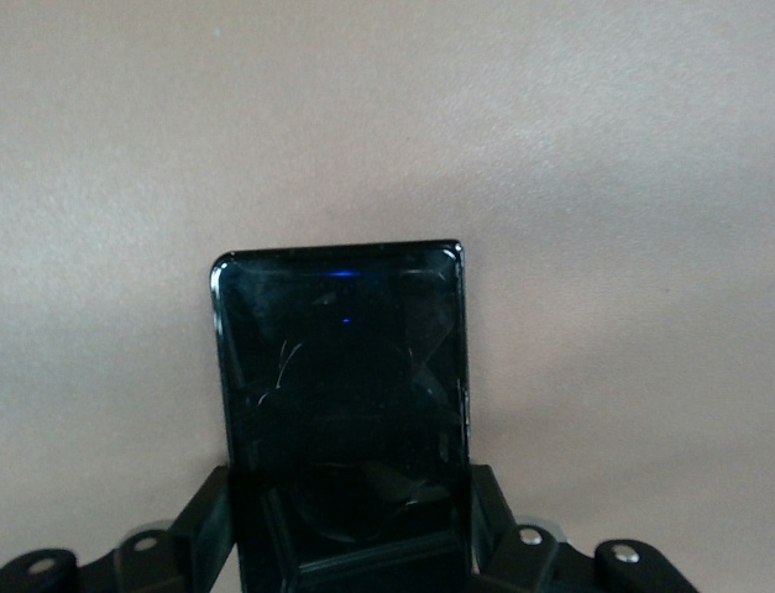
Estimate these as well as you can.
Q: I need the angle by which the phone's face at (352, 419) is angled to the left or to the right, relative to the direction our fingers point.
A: 4 deg to the right
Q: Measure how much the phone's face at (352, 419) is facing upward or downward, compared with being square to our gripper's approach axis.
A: 1 deg downward
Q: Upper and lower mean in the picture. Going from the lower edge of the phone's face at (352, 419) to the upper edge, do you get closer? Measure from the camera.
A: yes
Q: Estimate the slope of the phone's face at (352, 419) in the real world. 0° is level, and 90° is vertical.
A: 1 deg
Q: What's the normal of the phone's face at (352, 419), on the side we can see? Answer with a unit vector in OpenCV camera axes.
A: x=0.07, y=0.10, z=-0.99
